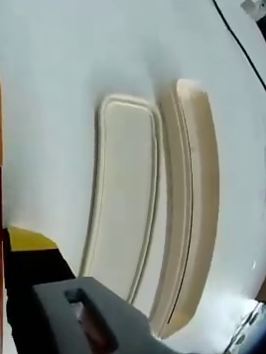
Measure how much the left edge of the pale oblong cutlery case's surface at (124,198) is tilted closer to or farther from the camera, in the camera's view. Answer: 33 degrees closer to the camera.
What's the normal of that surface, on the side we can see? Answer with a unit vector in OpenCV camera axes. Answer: [0.58, -0.01, -0.82]
